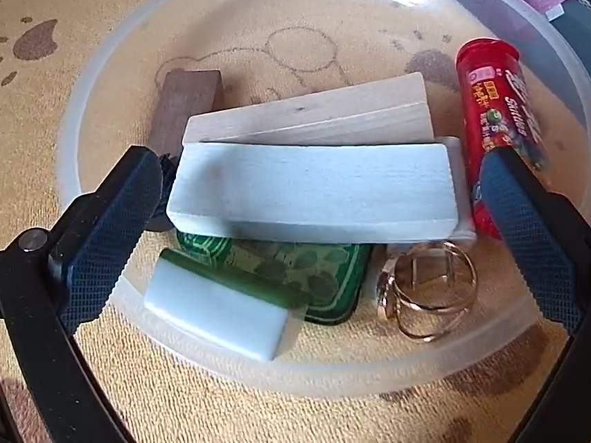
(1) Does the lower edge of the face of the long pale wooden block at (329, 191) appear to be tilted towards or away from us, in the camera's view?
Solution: towards us
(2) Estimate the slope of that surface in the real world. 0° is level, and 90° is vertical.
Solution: 8°
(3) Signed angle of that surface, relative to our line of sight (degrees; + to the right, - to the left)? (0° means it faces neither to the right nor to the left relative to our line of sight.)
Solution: 0
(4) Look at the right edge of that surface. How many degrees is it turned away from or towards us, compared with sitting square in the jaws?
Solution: 1° towards us
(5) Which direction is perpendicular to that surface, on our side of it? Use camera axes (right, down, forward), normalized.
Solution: (-0.07, -0.30, -0.95)
